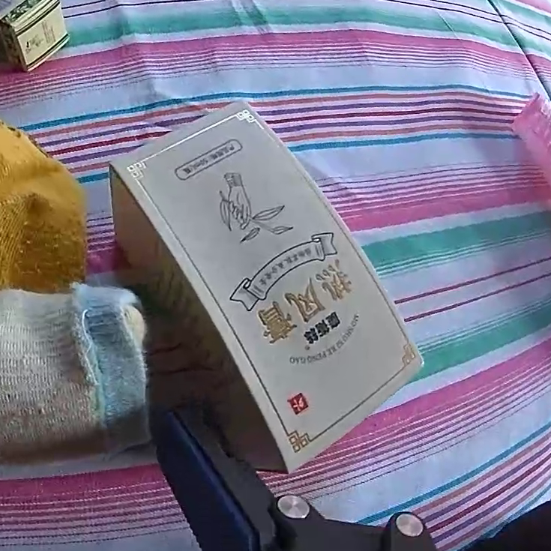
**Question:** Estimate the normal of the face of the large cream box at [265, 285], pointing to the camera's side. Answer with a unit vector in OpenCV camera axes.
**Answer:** x=0.28, y=-0.33, z=-0.90

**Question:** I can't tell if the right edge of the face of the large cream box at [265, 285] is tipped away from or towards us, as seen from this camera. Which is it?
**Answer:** away

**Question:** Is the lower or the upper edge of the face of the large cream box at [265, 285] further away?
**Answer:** upper

